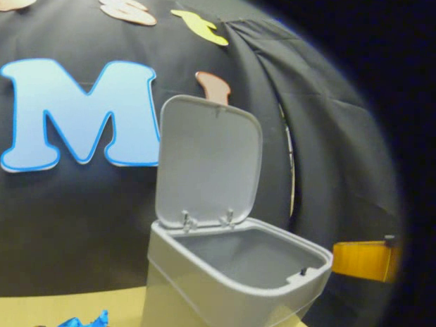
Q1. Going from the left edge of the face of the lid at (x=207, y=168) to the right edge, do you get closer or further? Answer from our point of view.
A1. further

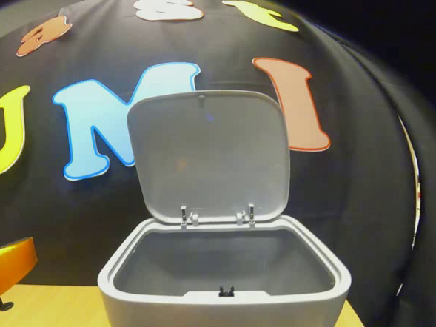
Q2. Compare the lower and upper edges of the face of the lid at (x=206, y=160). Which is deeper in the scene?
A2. lower

